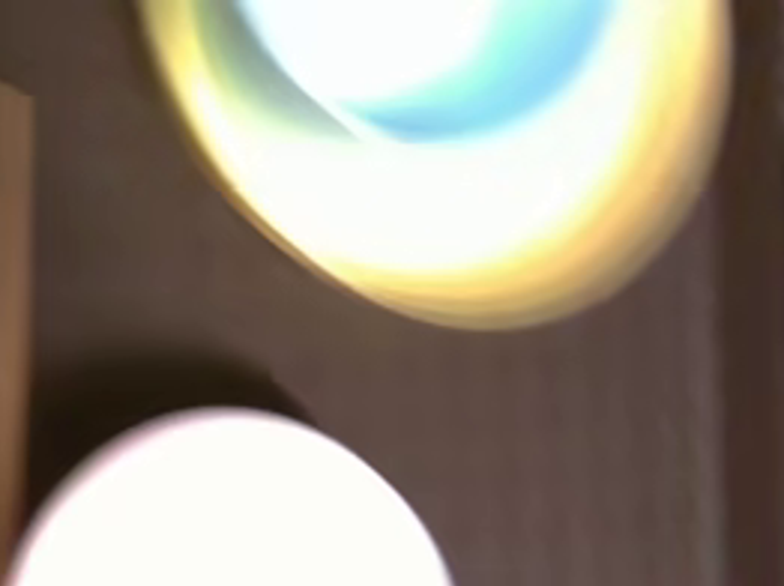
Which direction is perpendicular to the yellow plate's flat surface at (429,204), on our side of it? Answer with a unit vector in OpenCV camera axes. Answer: x=0.63, y=-0.13, z=-0.77
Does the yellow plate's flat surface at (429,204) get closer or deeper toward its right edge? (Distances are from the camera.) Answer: deeper
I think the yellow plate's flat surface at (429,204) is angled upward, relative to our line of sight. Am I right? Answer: yes
